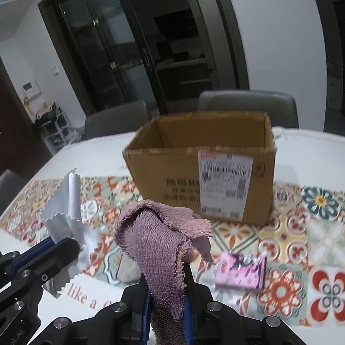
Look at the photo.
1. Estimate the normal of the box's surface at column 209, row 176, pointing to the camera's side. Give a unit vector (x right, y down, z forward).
(-0.32, 0.61, -0.72)
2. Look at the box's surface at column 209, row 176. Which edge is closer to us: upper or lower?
Upper
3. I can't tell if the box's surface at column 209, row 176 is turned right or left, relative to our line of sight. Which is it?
Left
